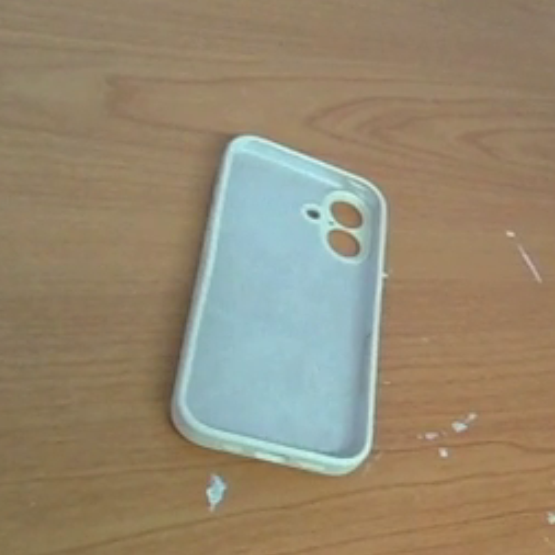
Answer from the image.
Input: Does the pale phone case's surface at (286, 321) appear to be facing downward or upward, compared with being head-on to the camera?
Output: Upward
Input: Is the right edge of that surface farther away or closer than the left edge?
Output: Farther away
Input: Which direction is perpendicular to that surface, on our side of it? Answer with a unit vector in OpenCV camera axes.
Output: (0.34, -0.55, -0.77)
